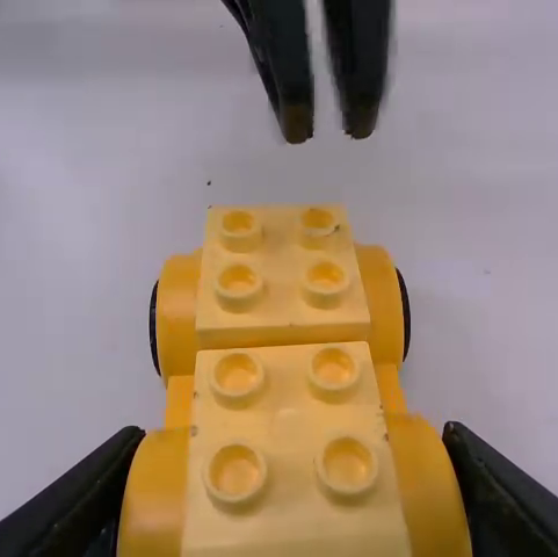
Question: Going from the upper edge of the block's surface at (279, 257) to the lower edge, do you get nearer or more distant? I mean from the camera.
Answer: Nearer.

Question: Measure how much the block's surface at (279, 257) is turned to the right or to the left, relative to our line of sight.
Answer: Left by 1°.

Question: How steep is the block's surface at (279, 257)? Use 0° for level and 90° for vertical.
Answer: 6°.

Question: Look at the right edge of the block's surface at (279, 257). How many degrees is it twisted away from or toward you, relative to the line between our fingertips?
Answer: Away by 1°.

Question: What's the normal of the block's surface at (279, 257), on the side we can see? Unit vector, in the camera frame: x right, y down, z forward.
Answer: (-0.02, -0.60, -0.80)

